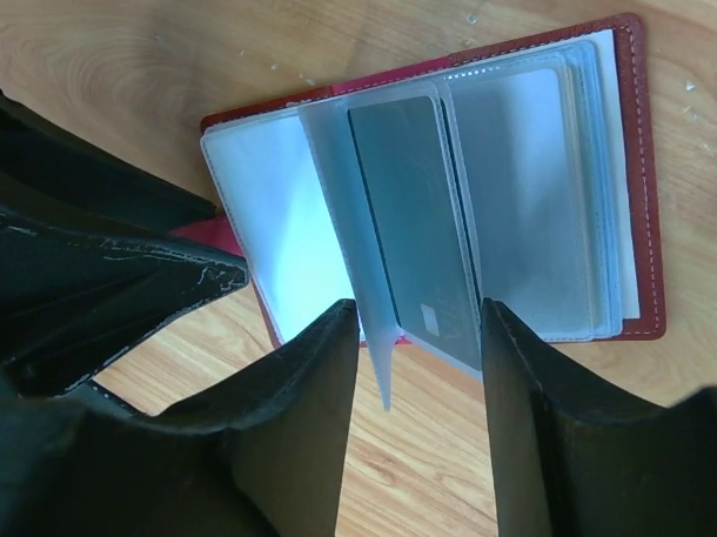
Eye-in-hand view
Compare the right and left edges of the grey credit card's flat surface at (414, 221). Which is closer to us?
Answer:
right
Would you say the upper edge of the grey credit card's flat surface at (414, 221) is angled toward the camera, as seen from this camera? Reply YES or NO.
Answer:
YES
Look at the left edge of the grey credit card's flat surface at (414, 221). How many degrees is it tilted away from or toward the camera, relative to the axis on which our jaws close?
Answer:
42 deg away
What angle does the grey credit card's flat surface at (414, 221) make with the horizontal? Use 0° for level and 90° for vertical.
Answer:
25 deg
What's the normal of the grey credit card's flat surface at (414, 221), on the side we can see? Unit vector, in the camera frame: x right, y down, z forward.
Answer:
(-0.74, 0.40, -0.54)
